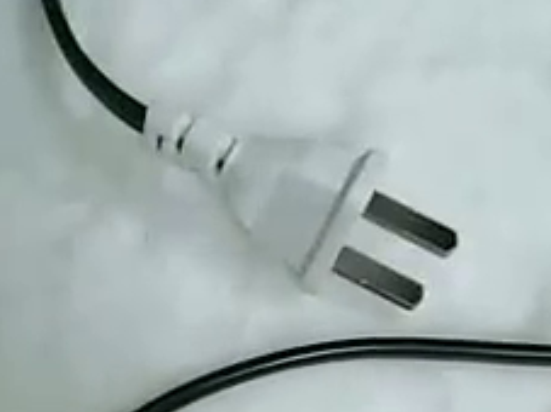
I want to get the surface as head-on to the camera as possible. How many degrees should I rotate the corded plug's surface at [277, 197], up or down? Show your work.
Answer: Normal (right, down, forward): x=-0.14, y=-0.14, z=-0.98
Result: Turn it 8° down.
